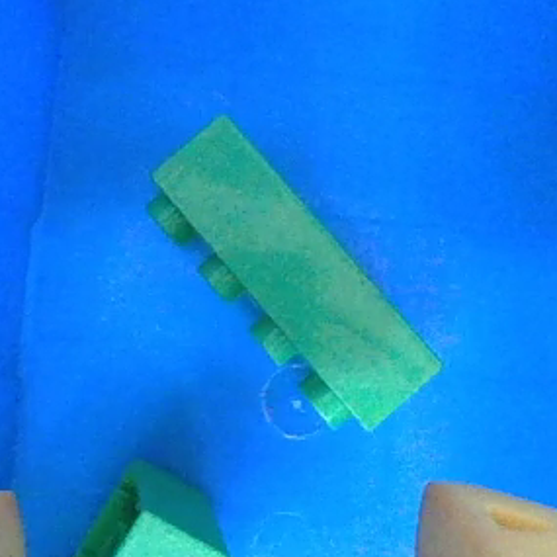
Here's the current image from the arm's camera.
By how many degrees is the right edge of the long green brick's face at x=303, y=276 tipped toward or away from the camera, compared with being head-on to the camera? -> Away by 3°
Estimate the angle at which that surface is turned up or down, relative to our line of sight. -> Up by 1°
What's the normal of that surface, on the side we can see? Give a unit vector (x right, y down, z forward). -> (0.02, -0.02, -1.00)
